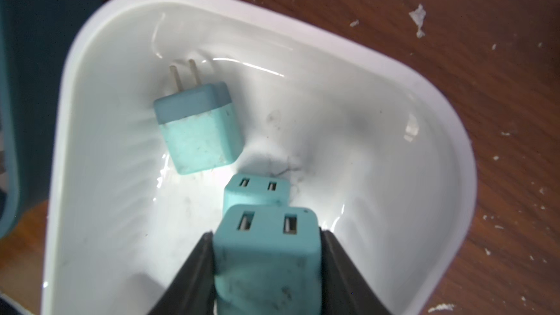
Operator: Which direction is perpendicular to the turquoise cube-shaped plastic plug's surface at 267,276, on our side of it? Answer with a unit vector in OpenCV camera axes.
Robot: (-0.02, 0.24, -0.97)
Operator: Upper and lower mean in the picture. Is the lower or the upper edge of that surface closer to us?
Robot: The upper edge
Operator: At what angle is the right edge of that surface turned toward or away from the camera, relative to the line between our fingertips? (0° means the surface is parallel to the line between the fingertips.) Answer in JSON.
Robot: {"direction": "toward", "degrees": 7}
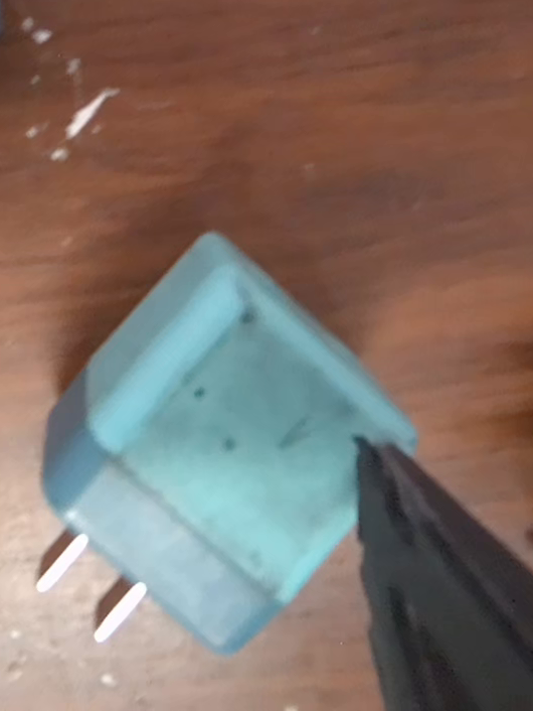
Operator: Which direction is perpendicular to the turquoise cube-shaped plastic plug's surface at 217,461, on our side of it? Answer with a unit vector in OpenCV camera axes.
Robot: (0.28, 0.38, -0.88)
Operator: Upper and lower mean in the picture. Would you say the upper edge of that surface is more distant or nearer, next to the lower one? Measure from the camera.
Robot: Nearer
